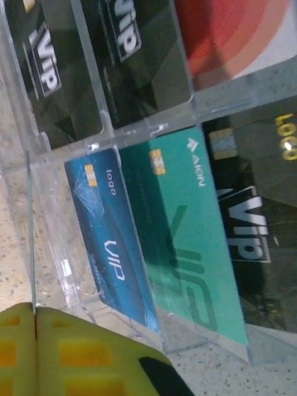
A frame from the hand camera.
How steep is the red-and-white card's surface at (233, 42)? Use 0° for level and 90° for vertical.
53°
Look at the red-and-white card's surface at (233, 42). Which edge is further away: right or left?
left
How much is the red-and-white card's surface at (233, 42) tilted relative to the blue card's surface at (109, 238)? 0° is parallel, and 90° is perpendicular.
23°
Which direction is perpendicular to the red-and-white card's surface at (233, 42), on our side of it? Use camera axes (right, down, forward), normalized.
[-0.49, 0.18, -0.85]
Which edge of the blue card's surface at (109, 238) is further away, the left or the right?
left
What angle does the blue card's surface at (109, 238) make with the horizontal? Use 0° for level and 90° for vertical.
75°
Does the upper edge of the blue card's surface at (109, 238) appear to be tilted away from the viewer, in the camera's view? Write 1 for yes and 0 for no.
0
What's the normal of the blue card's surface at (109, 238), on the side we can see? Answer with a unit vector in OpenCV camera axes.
[-0.77, 0.26, -0.58]
